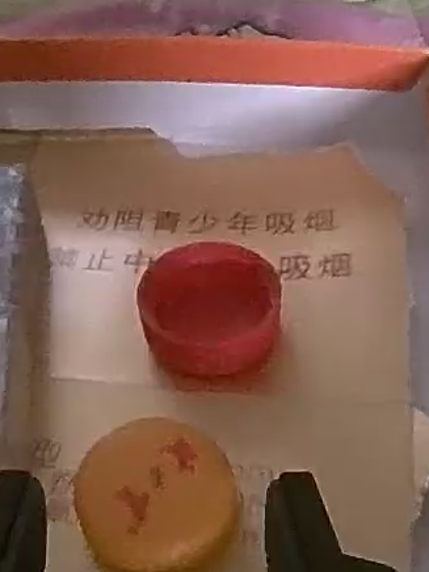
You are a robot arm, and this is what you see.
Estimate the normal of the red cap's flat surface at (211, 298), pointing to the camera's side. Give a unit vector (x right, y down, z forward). (-0.09, -0.56, -0.82)
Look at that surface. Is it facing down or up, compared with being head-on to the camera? up
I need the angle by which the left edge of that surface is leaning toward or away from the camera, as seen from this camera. away by 6 degrees
